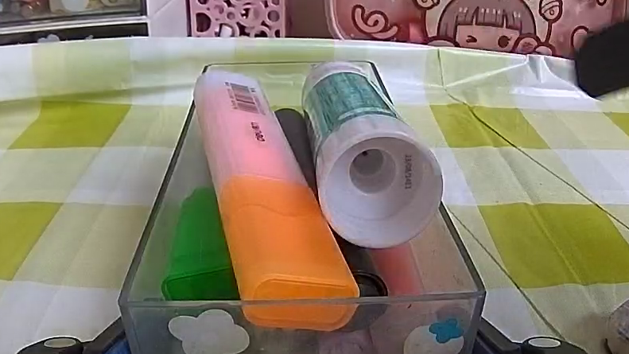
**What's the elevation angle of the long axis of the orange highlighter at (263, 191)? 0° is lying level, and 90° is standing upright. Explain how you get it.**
Ends: upper (214, 65); lower (314, 317)
Axis, lower to upper (right, down, forward): (-0.30, -0.55, 0.78)
Up: (0.01, -0.88, -0.47)
Result: 7°

